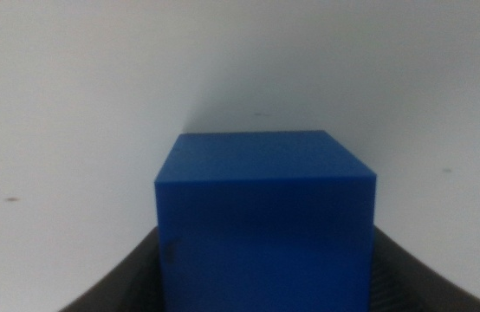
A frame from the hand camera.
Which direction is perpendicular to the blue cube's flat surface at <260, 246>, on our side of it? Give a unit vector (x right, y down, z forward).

x=0.03, y=0.19, z=-0.98

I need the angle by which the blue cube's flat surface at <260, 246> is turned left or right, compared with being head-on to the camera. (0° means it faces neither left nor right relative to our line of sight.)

Right by 5°.

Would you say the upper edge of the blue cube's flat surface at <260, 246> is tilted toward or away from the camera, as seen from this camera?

Toward the camera.

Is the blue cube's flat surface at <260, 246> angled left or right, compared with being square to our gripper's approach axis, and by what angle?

Right by 3°.

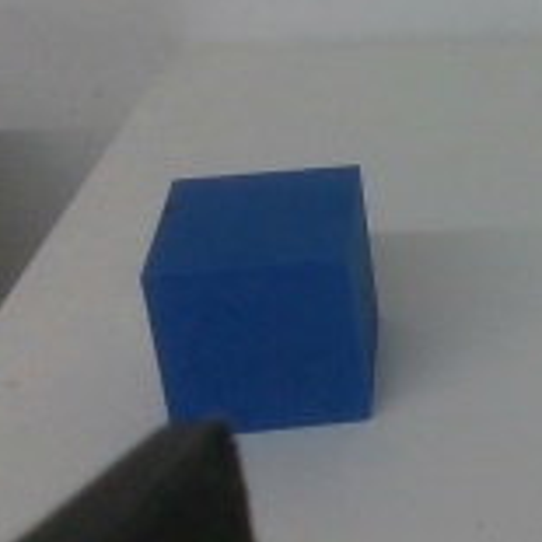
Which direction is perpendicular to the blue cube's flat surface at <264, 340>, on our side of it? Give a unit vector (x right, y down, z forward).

x=-0.13, y=0.58, z=-0.80

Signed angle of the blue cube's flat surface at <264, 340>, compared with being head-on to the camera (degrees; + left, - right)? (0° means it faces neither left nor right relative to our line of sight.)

9

